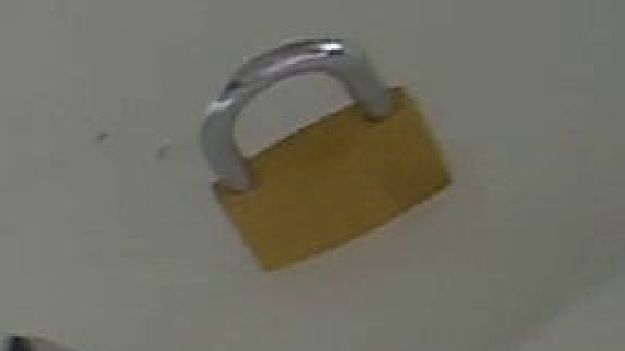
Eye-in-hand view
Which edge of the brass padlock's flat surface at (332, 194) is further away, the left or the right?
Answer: right
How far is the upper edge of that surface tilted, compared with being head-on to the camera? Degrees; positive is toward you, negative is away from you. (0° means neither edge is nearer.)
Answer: 39
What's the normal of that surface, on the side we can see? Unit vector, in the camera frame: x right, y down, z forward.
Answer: (0.29, 0.58, -0.76)
